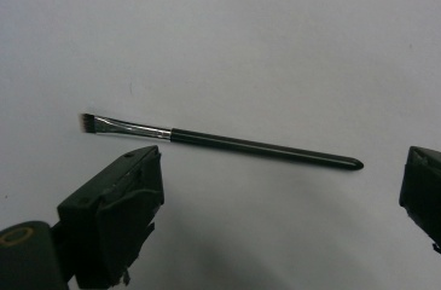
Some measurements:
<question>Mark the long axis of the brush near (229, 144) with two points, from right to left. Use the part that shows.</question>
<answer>(363, 165) and (80, 120)</answer>
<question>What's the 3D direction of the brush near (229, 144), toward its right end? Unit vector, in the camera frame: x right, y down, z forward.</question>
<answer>[0.98, 0.16, -0.11]</answer>
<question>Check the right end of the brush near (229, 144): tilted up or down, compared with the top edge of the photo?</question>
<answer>Down.</answer>
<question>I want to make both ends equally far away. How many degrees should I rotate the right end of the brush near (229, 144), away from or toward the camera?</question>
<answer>Turn it away from the camera by 6°.</answer>
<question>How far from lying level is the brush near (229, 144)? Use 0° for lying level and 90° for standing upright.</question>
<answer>2°.</answer>
